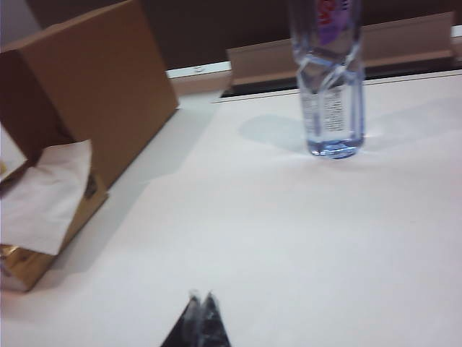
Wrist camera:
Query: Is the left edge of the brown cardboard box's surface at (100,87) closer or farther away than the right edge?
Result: closer
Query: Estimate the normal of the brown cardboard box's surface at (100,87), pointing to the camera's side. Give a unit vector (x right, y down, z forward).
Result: (0.93, -0.03, -0.36)
